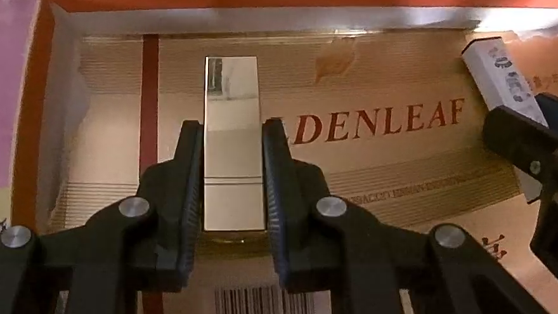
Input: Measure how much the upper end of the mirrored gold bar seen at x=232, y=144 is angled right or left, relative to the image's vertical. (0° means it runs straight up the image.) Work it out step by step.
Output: Ends: upper x=229, y=55; lower x=235, y=232
Result: 2 degrees left
